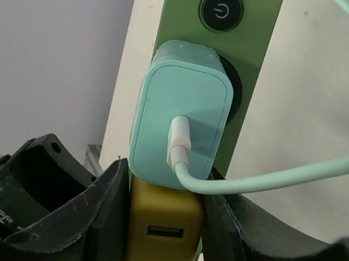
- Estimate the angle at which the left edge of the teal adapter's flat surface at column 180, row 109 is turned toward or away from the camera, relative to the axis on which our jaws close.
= 1 degree away from the camera
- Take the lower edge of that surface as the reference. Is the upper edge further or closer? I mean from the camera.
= Closer
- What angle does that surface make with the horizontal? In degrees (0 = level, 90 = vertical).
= 59 degrees
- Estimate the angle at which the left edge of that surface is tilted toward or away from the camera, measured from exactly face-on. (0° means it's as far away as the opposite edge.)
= 1 degree toward the camera
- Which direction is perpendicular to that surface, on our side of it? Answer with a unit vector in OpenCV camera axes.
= (0.00, 0.29, -0.96)
